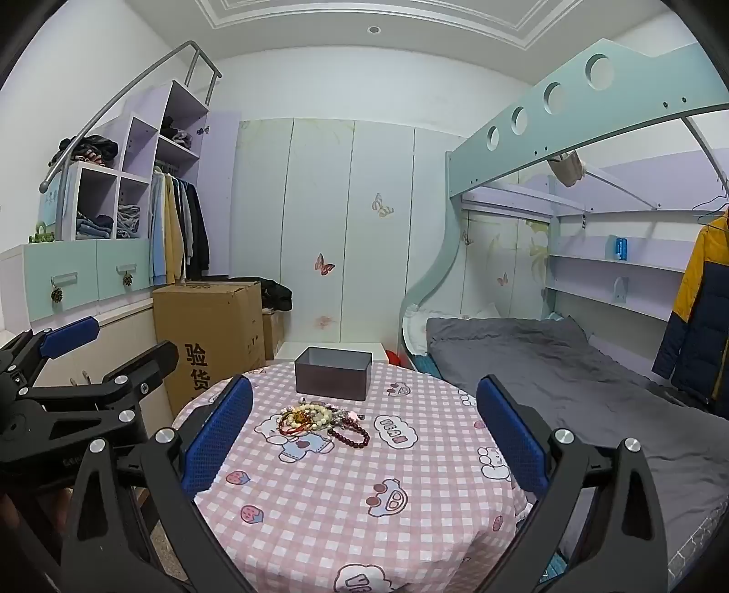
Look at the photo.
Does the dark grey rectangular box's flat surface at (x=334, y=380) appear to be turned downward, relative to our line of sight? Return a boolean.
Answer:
true
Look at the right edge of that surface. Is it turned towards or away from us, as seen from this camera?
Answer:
towards
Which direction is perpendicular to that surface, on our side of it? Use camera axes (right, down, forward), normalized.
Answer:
[-0.14, 0.15, -0.98]
